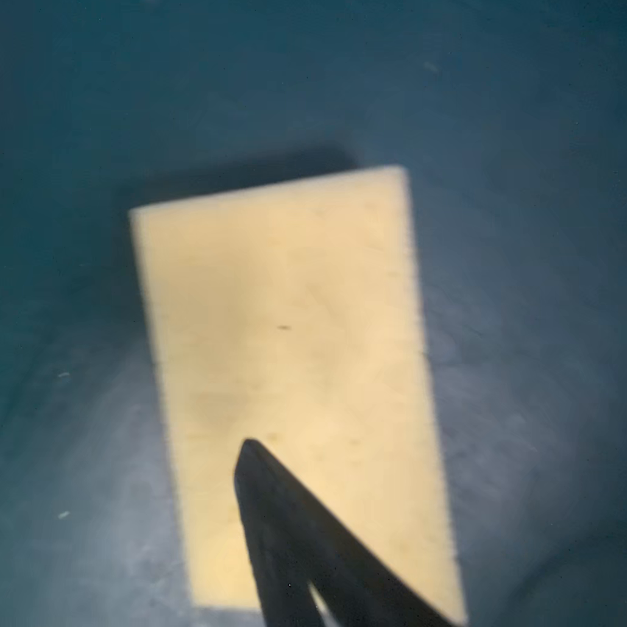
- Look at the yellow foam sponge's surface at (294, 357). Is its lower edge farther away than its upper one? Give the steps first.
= Normal (right, down, forward): [0.28, 0.24, -0.93]
Result: yes
